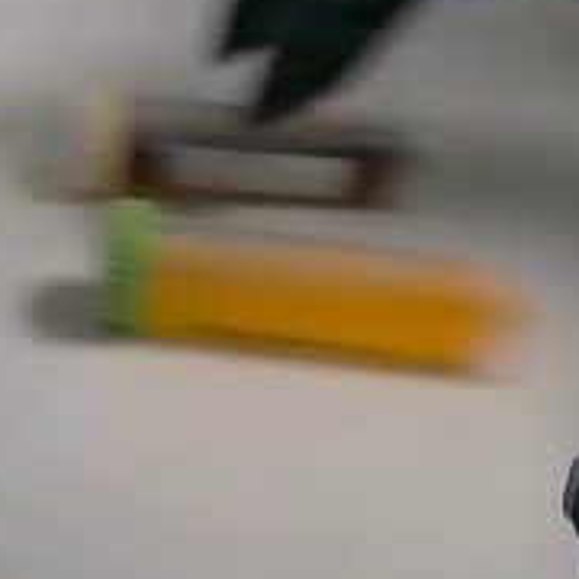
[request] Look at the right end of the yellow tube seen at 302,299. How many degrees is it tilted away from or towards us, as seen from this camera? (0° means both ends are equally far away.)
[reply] Away from us by 8 degrees.
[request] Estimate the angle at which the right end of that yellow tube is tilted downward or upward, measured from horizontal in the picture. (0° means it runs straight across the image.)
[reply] Downward by 8 degrees.
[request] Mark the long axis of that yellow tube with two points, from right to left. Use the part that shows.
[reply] 514,327 and 100,273
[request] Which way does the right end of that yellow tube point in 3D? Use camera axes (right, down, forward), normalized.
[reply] (0.98, 0.14, 0.12)
